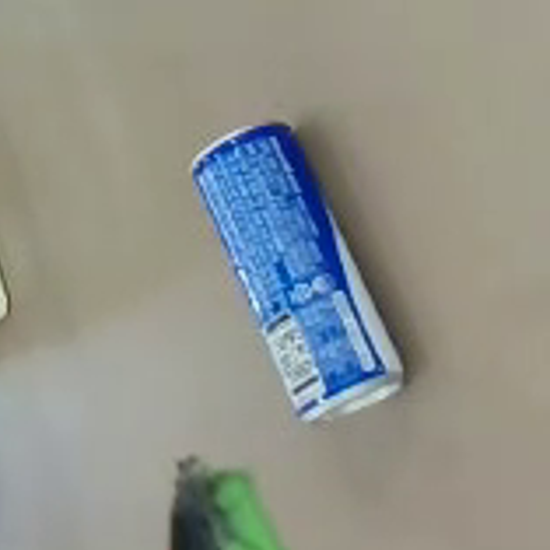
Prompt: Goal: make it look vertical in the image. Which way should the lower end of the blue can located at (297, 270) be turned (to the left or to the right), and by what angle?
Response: Turn it left by 23°

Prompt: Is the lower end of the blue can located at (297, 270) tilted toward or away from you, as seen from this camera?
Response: Toward

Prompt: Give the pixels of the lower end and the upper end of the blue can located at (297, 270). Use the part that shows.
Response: (354, 410) and (237, 132)

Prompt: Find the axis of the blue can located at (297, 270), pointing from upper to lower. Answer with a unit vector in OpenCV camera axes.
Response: [0.38, 0.89, -0.23]

